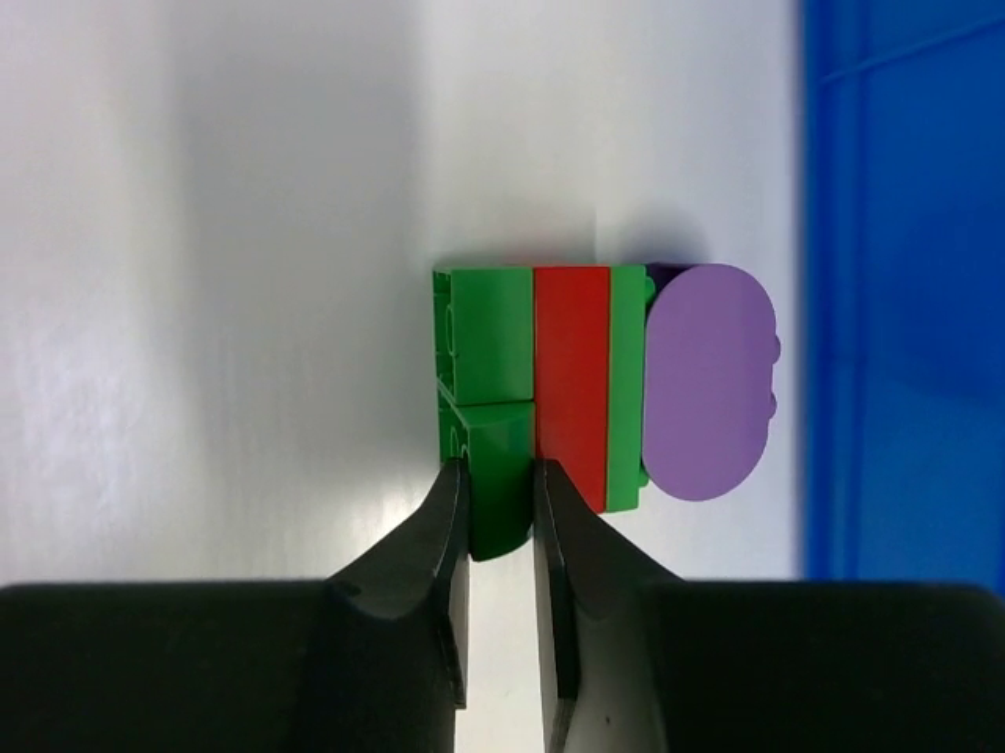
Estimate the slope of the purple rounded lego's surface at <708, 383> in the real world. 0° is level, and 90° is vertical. 2°
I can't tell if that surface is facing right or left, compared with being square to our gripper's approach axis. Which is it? right
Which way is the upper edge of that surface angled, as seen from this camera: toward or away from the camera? toward
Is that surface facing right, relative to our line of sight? yes
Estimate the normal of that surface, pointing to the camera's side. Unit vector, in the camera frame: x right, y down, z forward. x=0.23, y=0.16, z=-0.96
